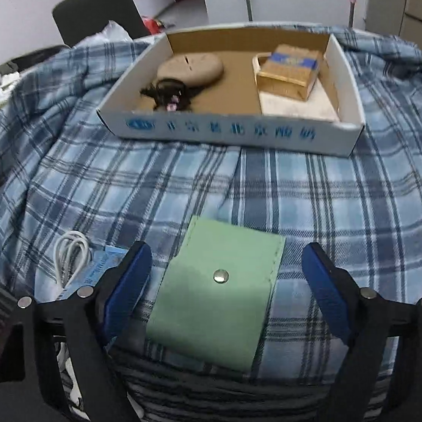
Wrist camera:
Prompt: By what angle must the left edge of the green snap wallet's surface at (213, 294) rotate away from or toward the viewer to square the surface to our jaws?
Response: turn it 6 degrees toward the viewer

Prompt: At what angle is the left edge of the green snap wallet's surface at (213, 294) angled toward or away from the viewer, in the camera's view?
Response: 8 degrees away from the viewer

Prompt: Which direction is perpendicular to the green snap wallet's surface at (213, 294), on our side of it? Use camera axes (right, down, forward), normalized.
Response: x=-0.15, y=-0.47, z=-0.87

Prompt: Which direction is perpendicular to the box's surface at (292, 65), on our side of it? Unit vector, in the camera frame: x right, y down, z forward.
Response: x=-0.18, y=-0.45, z=-0.88

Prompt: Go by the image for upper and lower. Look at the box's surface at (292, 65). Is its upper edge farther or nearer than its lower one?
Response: farther

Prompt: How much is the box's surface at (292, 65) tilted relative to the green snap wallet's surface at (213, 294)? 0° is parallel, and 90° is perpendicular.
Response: 2 degrees

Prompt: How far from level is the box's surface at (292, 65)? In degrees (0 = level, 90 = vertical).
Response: 2 degrees

